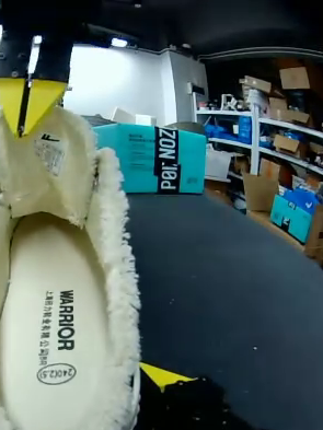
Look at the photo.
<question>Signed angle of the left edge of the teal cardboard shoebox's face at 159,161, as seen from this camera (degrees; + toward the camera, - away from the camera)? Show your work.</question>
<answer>Normal (right, down, forward): (0.49, 0.34, -0.80)
Result: 30</answer>
